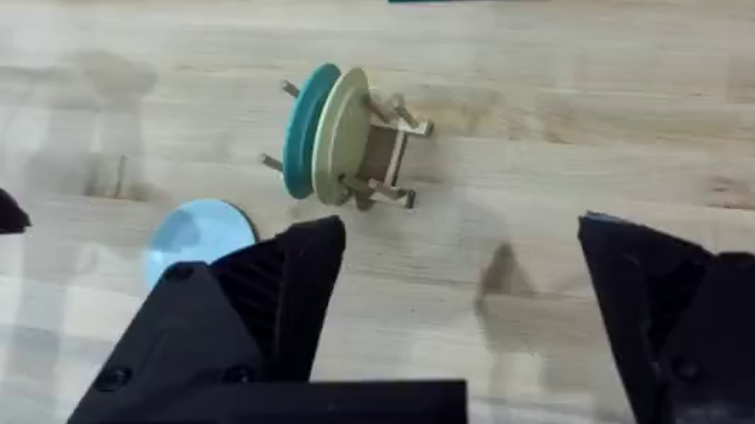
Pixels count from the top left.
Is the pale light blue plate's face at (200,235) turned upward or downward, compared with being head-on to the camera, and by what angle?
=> Upward by 5°.
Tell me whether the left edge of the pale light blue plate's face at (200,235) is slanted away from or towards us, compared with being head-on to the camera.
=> Away from us.
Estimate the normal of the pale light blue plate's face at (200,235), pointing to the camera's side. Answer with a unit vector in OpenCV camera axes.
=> x=-0.33, y=-0.11, z=-0.94
